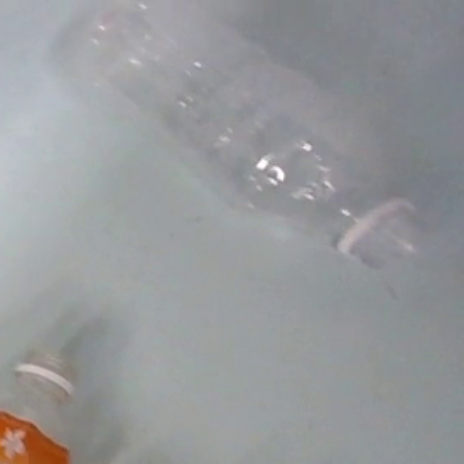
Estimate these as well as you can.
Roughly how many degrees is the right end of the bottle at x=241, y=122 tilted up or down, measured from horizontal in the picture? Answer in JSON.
{"direction": "down", "degrees": 35}

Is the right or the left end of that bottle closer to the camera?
The right end

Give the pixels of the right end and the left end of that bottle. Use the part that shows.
x=420, y=247 and x=81, y=9

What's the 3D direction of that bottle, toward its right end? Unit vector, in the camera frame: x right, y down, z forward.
x=0.61, y=0.61, z=-0.51

